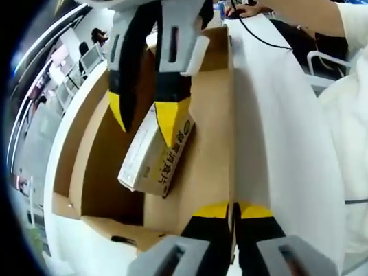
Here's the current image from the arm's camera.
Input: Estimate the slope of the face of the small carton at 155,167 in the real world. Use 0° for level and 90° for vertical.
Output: 89 deg
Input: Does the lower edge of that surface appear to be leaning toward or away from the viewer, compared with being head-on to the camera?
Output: Away from the viewer
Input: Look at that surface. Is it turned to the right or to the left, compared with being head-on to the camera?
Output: To the right
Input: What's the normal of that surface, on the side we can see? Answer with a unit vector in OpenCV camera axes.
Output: (0.83, 0.19, -0.52)
